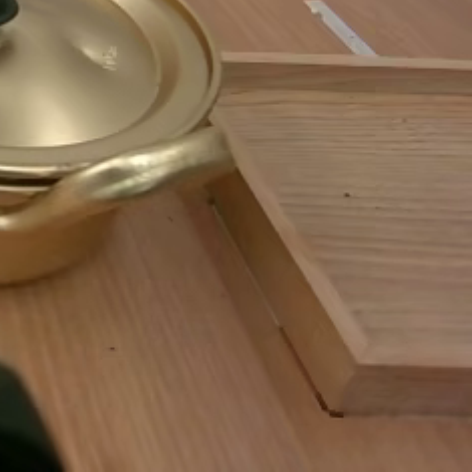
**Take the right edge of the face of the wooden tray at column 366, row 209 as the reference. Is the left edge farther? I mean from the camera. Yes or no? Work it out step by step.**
Normal (right, down, forward): [0.32, -0.68, -0.66]
Result: No.

